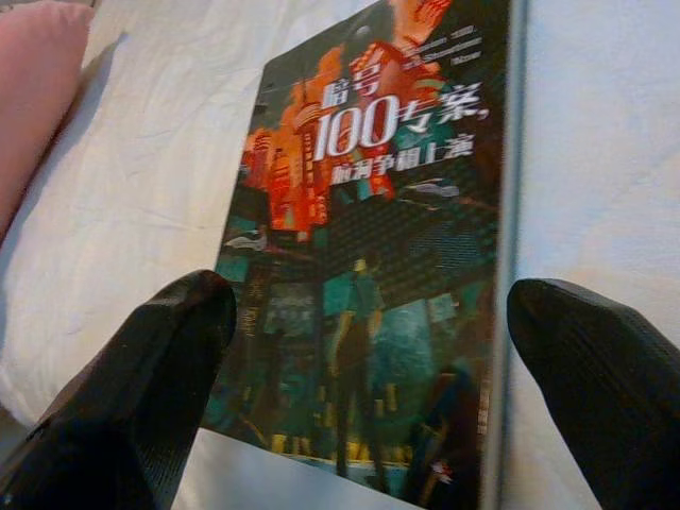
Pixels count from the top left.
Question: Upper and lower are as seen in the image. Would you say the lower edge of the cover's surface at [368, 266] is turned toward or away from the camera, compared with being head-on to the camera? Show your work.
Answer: Normal (right, down, forward): [-0.66, -0.26, -0.71]
Result: toward the camera

